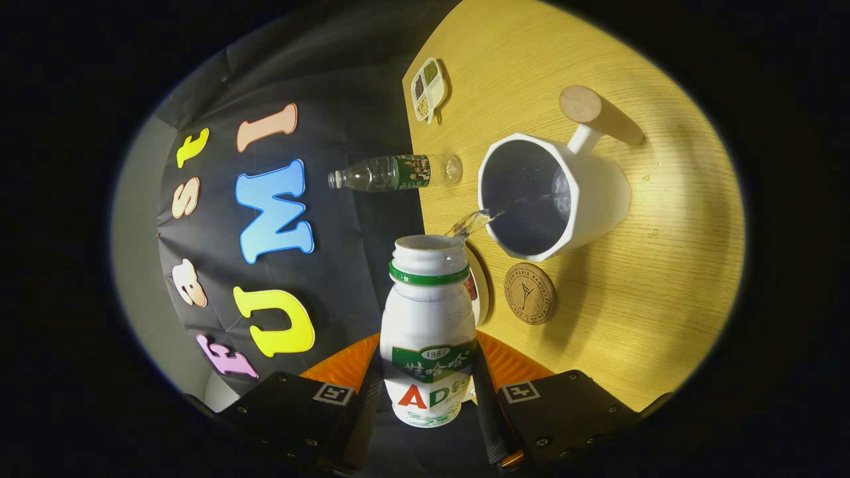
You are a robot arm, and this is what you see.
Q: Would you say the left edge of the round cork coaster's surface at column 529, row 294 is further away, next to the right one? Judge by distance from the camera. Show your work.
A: Normal (right, down, forward): (-0.94, 0.18, -0.30)
Result: yes
